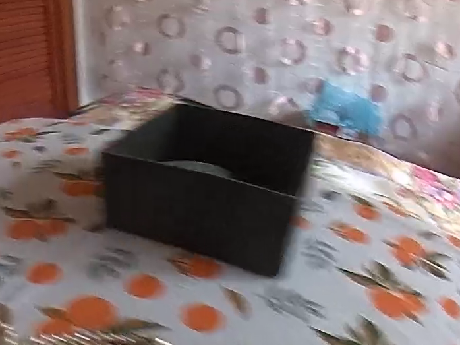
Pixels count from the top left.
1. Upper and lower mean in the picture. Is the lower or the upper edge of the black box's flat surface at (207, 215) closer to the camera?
Upper
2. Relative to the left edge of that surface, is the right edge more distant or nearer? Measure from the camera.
Nearer
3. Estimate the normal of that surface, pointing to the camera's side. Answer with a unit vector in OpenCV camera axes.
(-0.28, 0.39, -0.88)
